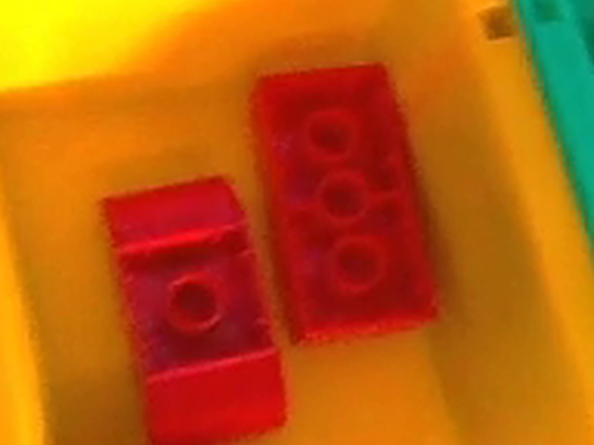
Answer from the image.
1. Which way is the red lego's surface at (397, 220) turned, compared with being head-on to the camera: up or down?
up
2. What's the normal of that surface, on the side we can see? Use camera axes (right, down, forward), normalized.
[0.04, -0.22, -0.97]
